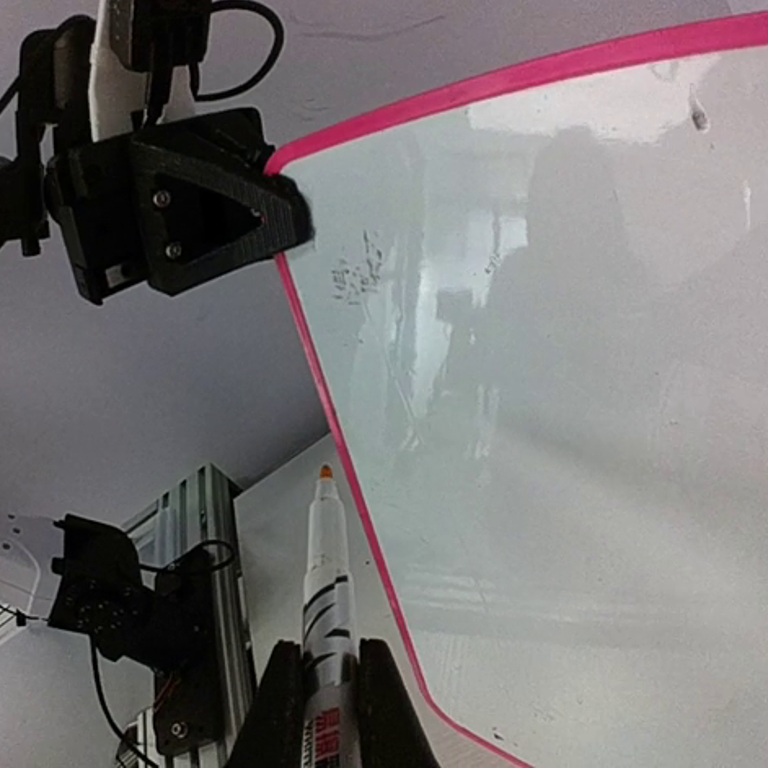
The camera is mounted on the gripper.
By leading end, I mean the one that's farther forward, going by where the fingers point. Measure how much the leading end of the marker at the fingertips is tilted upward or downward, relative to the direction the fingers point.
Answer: 0°
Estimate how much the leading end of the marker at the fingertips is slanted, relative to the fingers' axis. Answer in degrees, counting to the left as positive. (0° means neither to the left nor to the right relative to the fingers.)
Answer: 0
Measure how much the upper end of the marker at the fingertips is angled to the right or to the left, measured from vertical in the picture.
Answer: 1° right
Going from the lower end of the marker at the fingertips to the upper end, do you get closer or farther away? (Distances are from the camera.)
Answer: farther away
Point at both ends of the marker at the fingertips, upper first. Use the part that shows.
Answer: x=330, y=465 and x=326, y=767
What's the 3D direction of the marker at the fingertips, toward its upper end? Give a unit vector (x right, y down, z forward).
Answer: (-0.08, -0.45, 0.89)
